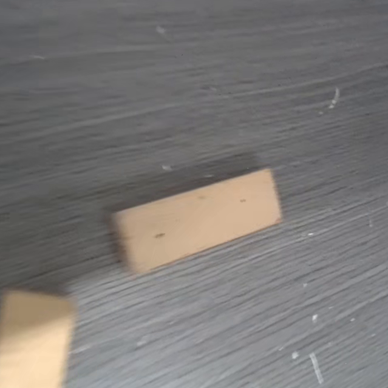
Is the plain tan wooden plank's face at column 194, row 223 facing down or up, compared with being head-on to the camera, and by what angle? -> 3° up
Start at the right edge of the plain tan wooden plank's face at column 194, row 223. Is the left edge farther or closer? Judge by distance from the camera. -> closer
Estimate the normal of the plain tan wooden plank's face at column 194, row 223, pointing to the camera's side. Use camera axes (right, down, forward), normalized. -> (0.41, -0.11, -0.91)
